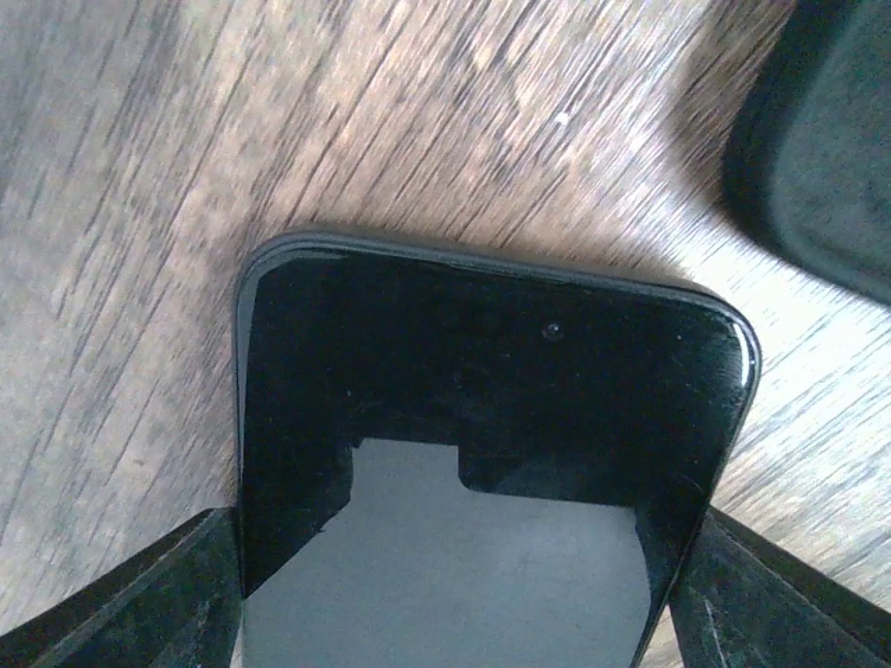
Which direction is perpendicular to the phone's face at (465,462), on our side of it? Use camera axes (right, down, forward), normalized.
(-0.03, 0.39, -0.92)
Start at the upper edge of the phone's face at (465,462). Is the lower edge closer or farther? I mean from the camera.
Farther
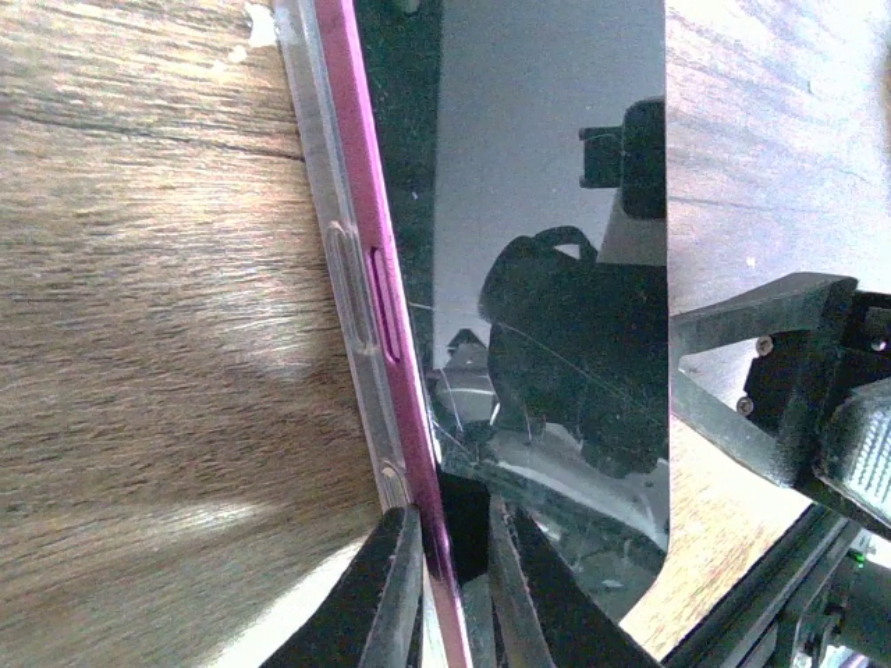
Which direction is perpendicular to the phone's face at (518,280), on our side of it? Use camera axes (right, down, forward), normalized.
(0.54, 0.15, -0.83)
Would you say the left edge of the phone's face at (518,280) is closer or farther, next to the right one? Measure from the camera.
Closer
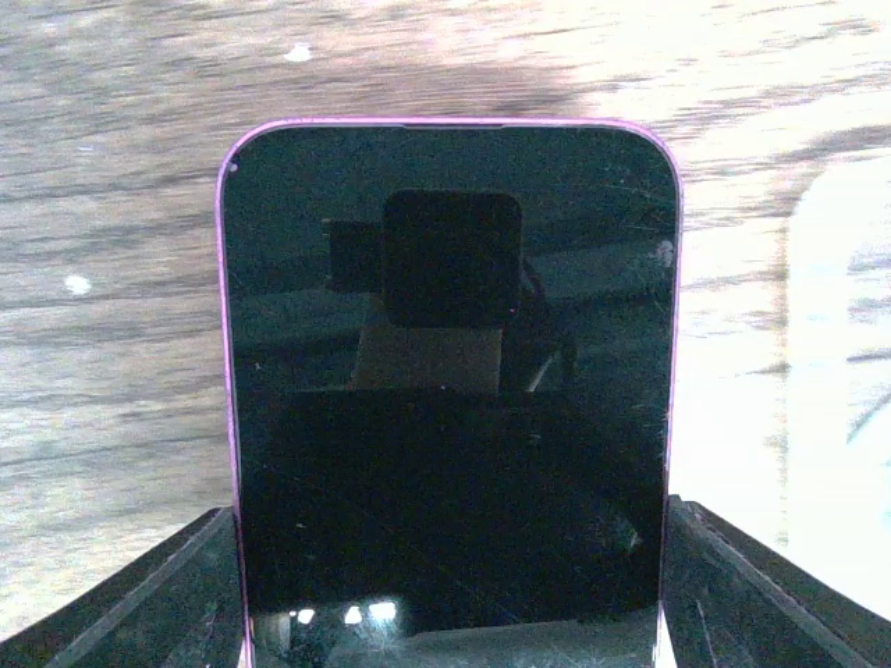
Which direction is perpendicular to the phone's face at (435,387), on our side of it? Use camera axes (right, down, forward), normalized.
(0.04, 0.12, -0.99)
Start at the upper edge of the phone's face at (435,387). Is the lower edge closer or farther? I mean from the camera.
Farther
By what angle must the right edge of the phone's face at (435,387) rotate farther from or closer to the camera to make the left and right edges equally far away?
Turn it 1° closer to the camera
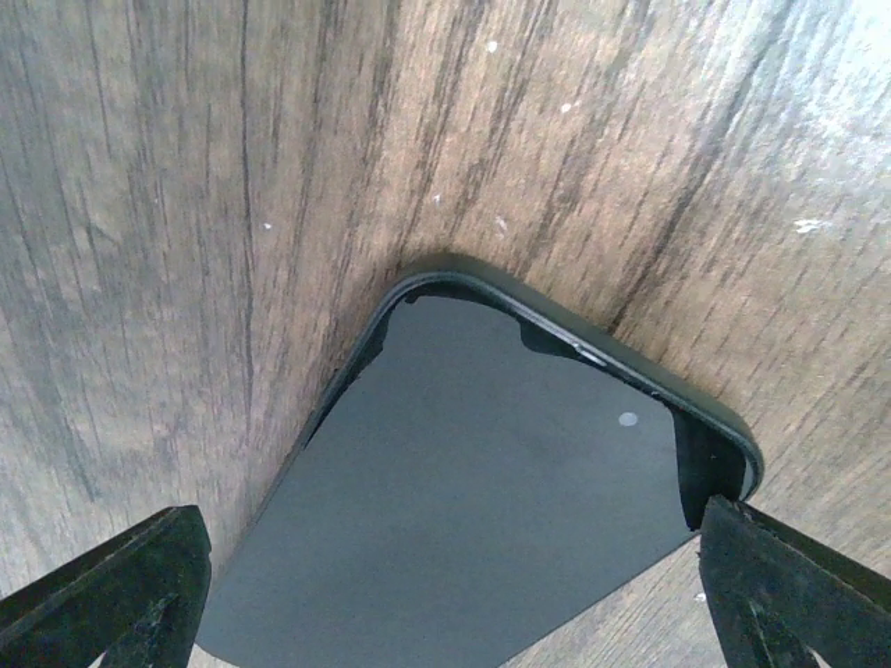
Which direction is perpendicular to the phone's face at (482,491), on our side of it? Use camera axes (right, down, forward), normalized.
(-0.16, 0.53, -0.83)
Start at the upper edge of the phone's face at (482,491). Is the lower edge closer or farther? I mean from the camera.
Farther
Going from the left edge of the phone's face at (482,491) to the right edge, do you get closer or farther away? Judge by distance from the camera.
Closer
